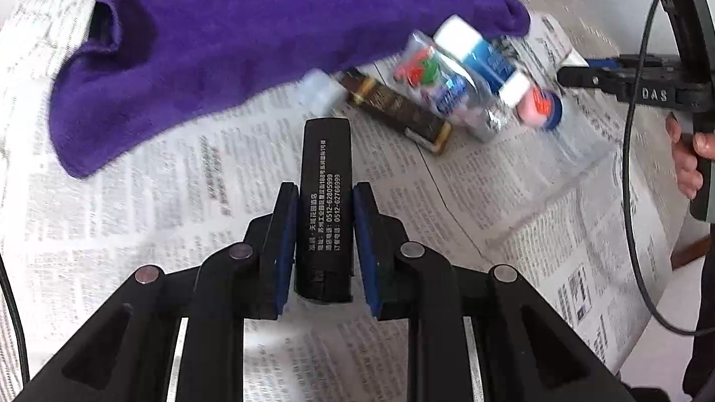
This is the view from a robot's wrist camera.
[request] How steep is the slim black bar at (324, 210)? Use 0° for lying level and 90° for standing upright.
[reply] 0 deg
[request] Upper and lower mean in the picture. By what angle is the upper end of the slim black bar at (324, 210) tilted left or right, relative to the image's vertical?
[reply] 0 deg
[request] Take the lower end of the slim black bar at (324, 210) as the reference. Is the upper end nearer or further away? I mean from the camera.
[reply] Further away
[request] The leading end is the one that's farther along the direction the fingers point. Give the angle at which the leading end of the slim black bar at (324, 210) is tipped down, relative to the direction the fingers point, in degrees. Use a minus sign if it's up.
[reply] -41
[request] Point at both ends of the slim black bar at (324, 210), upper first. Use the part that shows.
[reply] (324, 117) and (323, 303)
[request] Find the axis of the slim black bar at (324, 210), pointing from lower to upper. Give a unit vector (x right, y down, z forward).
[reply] (-0.04, -0.95, 0.30)
